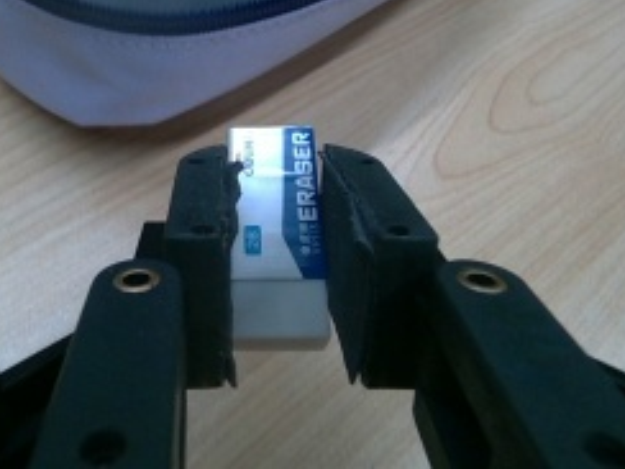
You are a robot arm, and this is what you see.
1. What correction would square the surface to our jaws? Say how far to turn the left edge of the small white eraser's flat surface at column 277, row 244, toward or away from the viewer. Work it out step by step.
Normal (right, down, forward): (0.14, -0.46, -0.88)
Line between the fingertips: (0.99, -0.01, 0.16)
Result: 0°
